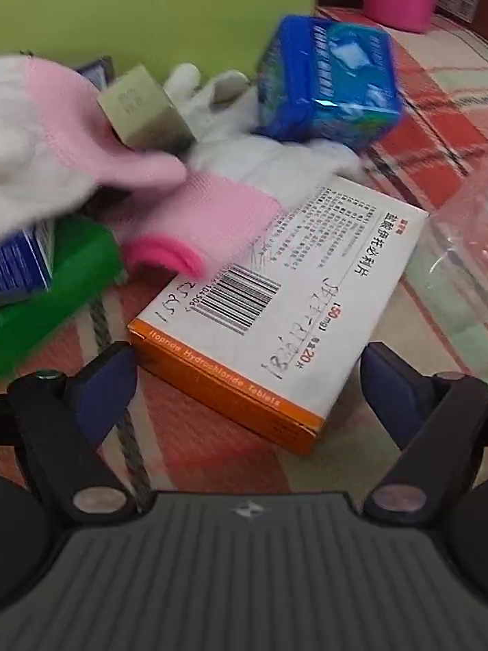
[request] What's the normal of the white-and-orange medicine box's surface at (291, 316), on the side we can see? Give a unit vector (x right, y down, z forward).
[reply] (0.11, -0.56, -0.82)
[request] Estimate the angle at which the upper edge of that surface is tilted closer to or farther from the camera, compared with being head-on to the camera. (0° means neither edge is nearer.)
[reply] Farther from the camera by 36 degrees.
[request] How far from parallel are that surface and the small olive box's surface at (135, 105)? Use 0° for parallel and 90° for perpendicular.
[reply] 45 degrees.
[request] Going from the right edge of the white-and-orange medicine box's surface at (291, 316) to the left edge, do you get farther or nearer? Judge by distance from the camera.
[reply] Nearer.
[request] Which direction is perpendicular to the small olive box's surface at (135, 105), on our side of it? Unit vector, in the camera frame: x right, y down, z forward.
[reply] (-0.02, 0.18, -0.98)
